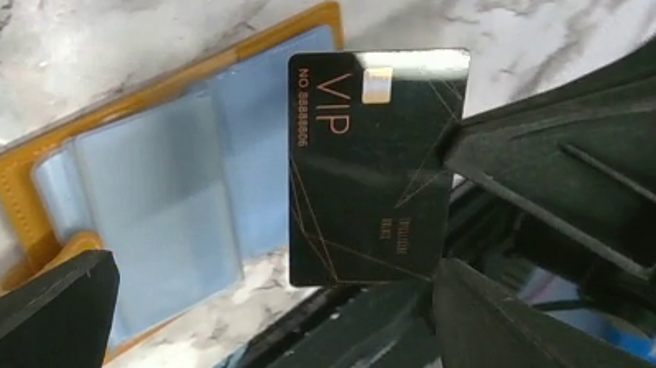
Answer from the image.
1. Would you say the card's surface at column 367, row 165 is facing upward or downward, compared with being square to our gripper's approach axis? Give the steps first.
Normal (right, down, forward): x=0.10, y=0.44, z=-0.89
Fingers: x=-0.03, y=-0.76, z=0.65
Result: up
